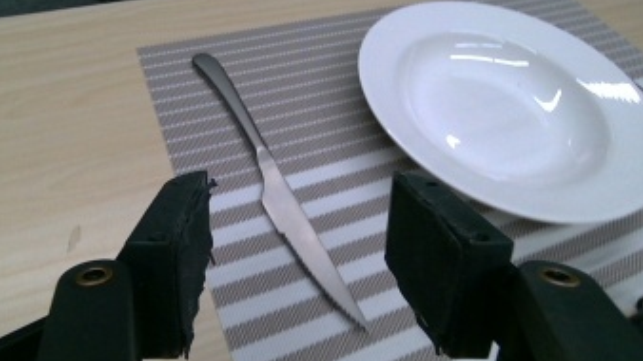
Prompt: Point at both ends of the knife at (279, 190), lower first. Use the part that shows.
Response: (354, 334) and (205, 50)

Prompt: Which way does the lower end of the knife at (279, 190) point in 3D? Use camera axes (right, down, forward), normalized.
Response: (0.46, 0.79, -0.41)

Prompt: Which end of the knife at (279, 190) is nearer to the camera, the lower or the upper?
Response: lower

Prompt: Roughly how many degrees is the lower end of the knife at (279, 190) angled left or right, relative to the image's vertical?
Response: 28° right

